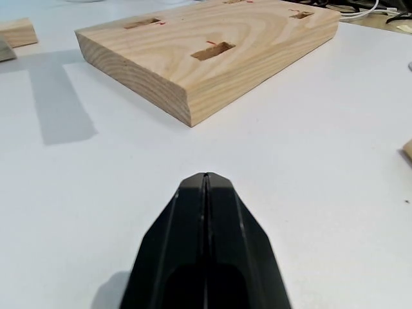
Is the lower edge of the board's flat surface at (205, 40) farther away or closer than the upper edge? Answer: closer
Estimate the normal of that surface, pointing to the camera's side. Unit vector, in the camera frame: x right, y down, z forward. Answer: x=0.00, y=-0.68, z=-0.73
